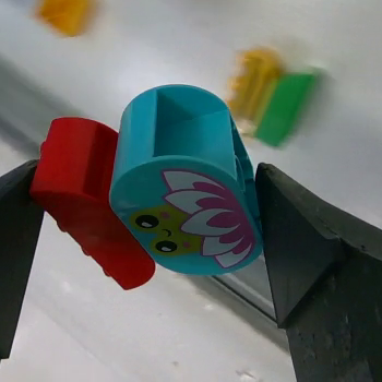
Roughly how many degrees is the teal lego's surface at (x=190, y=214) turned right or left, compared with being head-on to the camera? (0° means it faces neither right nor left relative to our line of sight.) Right by 4 degrees
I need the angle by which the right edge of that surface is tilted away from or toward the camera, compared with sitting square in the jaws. Away by 1 degree
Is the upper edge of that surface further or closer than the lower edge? Closer
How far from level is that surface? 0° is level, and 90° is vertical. 38 degrees
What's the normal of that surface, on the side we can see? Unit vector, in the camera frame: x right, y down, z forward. x=0.04, y=0.78, z=-0.63
